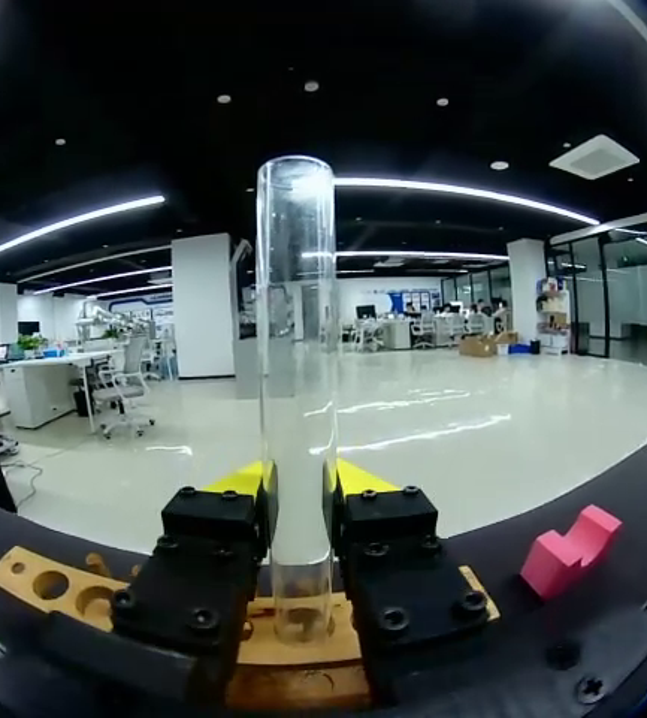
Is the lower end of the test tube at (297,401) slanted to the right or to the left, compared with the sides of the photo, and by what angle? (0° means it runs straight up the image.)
right by 1 degree
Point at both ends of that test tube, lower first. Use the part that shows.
(303,642) and (297,156)
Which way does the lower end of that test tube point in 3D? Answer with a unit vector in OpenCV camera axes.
[0.01, 1.00, 0.04]
